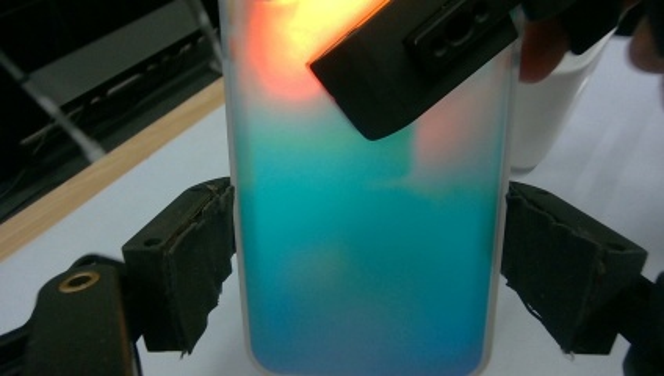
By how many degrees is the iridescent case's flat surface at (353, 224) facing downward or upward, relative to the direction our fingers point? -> Up by 7 degrees.
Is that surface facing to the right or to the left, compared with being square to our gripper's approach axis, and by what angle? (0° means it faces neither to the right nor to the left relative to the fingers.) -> Left by 2 degrees.
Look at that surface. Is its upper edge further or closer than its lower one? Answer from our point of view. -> Closer.
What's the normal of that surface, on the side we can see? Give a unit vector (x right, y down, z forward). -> [-0.04, 0.19, -0.98]
